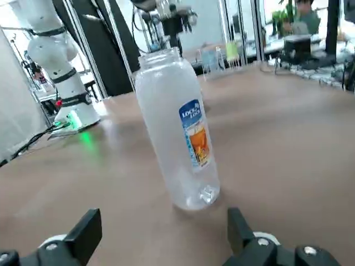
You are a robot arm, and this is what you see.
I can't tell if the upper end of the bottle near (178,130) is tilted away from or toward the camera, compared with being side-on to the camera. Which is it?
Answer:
Toward the camera.
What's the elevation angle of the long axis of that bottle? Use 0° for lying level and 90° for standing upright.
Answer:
88°.
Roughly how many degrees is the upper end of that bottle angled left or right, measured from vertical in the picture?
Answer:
Left by 13°.
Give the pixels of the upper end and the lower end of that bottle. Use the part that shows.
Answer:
(159,51) and (197,209)
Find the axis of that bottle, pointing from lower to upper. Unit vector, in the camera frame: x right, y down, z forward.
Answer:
(-0.22, -0.91, -0.36)
